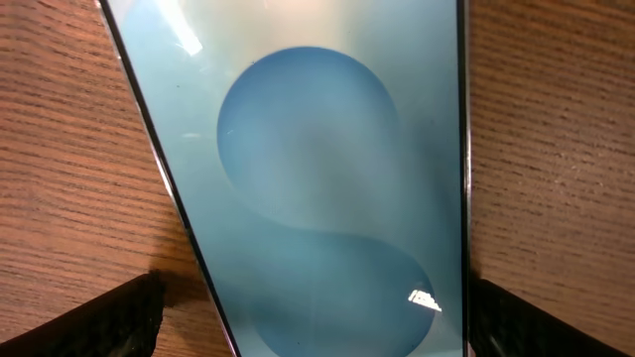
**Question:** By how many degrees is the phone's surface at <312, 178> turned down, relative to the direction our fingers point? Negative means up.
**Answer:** -6

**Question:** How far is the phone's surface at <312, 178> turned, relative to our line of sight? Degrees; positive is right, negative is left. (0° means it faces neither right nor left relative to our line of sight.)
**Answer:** -1

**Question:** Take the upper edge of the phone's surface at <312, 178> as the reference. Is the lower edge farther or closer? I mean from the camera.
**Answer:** Farther

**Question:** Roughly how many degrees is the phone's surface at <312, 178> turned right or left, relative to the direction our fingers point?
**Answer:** 0°

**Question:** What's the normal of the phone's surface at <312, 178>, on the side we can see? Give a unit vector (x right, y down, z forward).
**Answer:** x=0.00, y=0.33, z=-0.94

